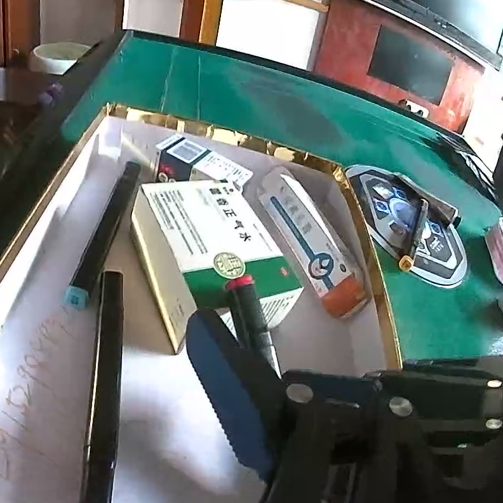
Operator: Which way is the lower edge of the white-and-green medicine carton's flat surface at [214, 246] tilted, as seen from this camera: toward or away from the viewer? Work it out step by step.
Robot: Normal (right, down, forward): x=0.34, y=-0.69, z=-0.64
Result: Toward
